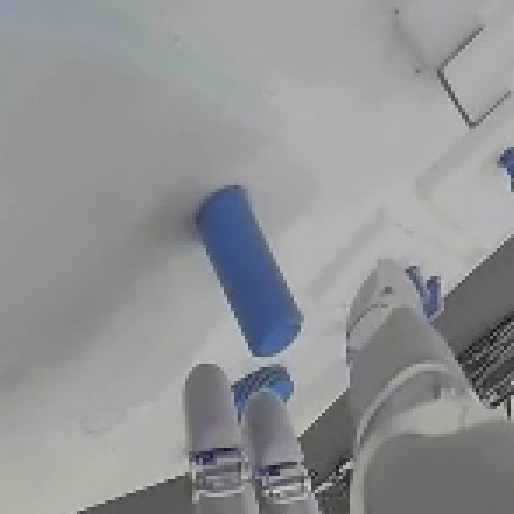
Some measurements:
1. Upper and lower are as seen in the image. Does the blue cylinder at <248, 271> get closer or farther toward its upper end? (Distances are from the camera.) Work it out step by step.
Ends: upper <212, 194>; lower <283, 346>
Axis, lower to upper (right, down, forward): x=-0.45, y=-0.74, z=0.50
Result: farther
